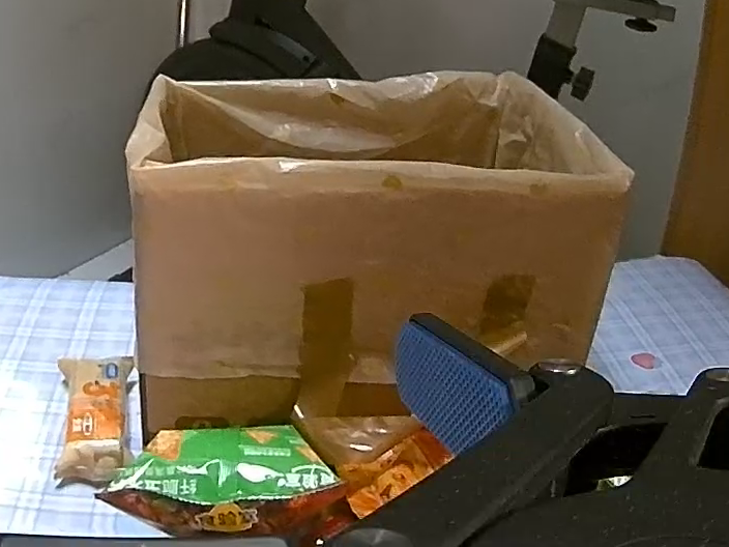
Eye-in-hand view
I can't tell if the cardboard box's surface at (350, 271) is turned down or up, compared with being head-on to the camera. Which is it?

down

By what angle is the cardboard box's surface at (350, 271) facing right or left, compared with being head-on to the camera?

right by 8 degrees

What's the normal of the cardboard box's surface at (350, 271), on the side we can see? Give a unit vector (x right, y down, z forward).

(0.13, 0.50, -0.85)

